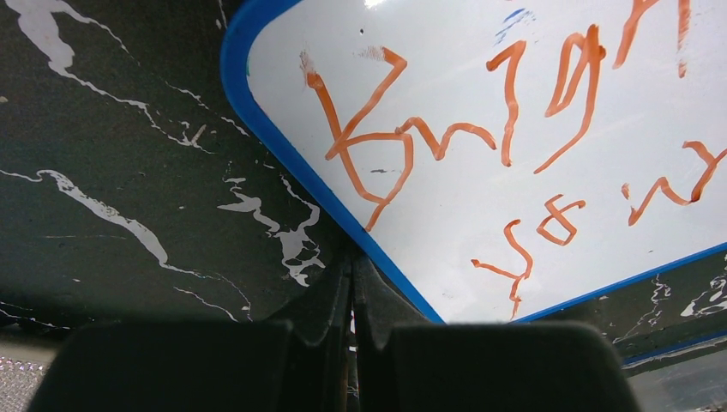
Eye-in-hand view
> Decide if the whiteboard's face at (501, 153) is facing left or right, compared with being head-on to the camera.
Right.
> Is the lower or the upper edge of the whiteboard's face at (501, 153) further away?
Lower.
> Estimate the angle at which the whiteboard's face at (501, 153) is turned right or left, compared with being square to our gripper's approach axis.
9 degrees right.
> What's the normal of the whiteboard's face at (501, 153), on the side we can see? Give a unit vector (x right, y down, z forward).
x=0.17, y=0.70, z=-0.70
